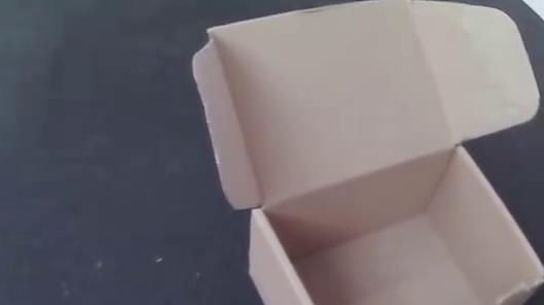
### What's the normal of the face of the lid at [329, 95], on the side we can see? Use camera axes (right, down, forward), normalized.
x=0.32, y=-0.07, z=-0.95

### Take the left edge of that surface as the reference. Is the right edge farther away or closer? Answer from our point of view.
Farther away.

